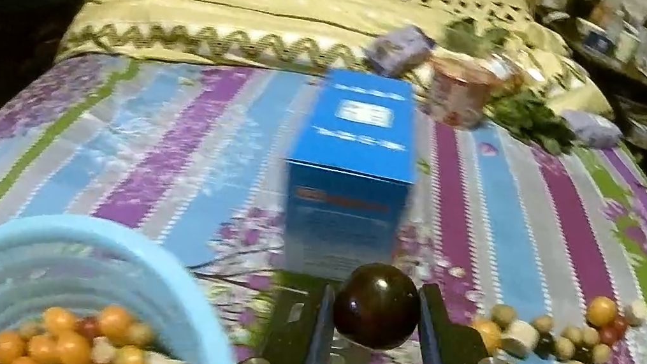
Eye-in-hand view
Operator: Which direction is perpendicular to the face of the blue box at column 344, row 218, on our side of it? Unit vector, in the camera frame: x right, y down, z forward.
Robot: x=-0.16, y=0.56, z=-0.82
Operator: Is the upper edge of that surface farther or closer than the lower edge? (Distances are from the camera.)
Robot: Closer
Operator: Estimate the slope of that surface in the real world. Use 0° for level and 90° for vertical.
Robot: 87°
